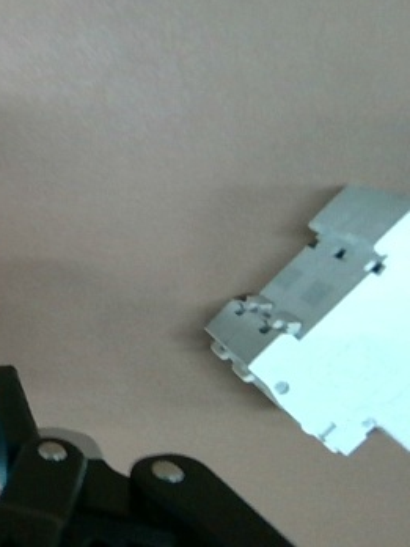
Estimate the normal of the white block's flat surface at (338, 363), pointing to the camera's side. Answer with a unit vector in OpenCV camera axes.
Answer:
(0.35, 0.26, -0.90)
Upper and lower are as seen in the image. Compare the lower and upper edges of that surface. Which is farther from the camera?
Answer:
lower
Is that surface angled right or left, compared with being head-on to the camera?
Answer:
right
